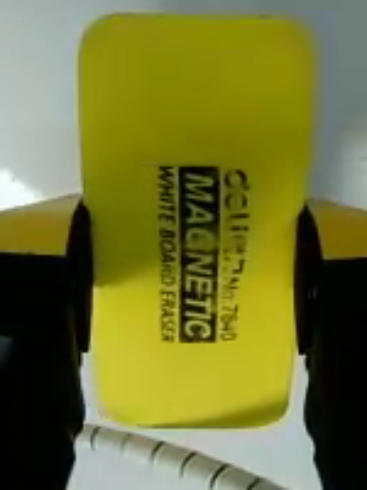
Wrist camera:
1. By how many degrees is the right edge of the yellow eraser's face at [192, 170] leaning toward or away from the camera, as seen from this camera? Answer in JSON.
{"direction": "none", "degrees": 0}
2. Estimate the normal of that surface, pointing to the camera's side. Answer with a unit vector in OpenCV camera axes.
[-0.01, 0.28, -0.96]
